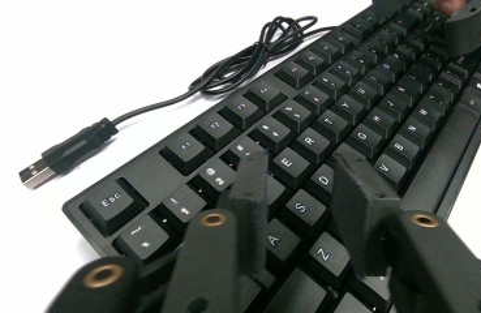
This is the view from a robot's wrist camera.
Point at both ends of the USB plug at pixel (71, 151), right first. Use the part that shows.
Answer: (112, 123) and (24, 183)
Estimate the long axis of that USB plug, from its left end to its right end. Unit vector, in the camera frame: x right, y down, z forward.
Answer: (0.68, -0.64, 0.36)
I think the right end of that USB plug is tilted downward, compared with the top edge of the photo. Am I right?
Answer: no
